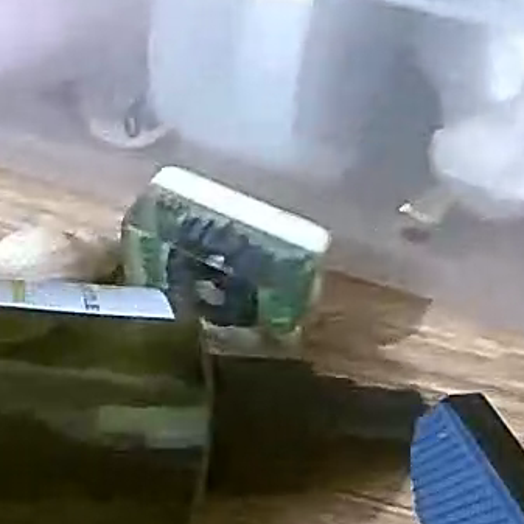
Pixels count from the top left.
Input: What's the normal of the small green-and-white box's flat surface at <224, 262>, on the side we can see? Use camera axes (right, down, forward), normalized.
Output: x=-0.25, y=0.22, z=-0.94
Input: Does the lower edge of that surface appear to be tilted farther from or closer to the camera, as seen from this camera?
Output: Farther.
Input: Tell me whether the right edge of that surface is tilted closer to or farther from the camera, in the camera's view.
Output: Closer.
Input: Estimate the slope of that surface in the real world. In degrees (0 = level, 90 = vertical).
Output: 51°.
